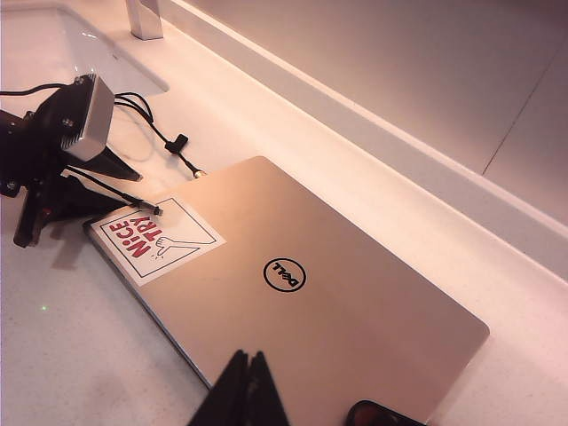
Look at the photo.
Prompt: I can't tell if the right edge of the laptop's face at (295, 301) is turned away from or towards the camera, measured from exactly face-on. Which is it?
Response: away from the camera

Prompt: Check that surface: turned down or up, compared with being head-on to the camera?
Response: up

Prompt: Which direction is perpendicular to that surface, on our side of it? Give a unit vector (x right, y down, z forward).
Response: (0.17, -0.73, -0.66)

